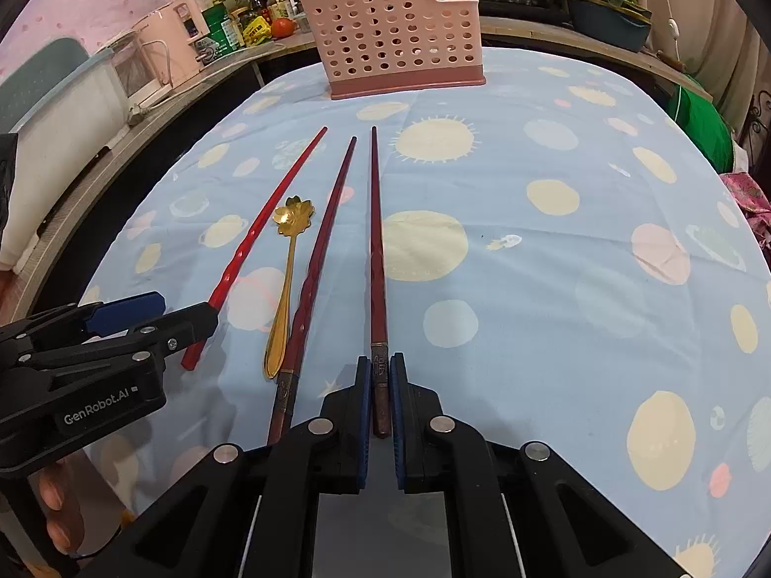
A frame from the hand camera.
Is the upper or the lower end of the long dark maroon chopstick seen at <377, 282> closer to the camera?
Lower
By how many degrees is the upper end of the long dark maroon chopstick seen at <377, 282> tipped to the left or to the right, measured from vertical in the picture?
2° left
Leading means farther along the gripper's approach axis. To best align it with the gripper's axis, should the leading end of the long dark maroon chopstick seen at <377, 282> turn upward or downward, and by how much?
Turn it 40° down
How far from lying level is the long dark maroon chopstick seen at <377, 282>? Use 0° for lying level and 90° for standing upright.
2°
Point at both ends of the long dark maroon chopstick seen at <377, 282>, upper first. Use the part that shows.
<373, 126> and <382, 438>
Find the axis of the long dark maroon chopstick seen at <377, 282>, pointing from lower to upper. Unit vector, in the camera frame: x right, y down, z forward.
(-0.04, -0.81, 0.58)
